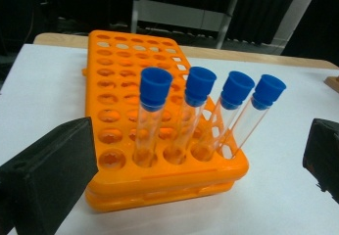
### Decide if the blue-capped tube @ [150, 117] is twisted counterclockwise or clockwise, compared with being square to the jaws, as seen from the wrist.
clockwise

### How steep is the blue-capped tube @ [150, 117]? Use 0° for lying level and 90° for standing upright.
89°

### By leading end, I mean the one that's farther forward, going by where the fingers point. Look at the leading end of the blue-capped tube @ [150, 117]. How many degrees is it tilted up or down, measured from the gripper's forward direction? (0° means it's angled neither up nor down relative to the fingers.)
66° down

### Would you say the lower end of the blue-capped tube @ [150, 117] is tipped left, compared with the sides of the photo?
yes

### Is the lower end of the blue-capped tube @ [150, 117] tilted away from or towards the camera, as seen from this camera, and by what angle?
45° away

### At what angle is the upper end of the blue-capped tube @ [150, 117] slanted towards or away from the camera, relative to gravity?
1° towards

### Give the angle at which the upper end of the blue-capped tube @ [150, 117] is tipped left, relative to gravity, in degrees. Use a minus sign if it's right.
0

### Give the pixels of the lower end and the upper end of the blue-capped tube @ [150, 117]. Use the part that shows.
[141, 166] and [158, 68]

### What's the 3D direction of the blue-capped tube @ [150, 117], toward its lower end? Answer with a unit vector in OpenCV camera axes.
x=-0.19, y=0.73, z=0.66

